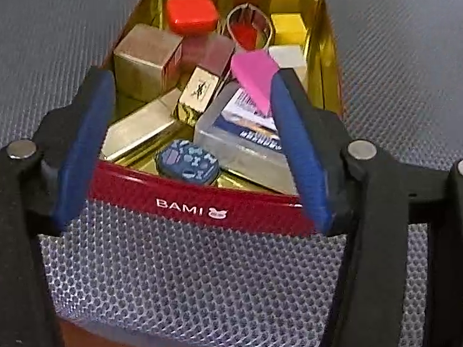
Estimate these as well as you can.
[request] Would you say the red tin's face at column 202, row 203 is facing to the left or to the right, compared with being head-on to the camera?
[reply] left
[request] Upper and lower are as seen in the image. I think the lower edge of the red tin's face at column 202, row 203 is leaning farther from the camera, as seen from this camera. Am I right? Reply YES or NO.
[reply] YES
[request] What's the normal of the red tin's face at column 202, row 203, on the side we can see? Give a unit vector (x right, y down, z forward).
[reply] [-0.15, 0.84, -0.52]
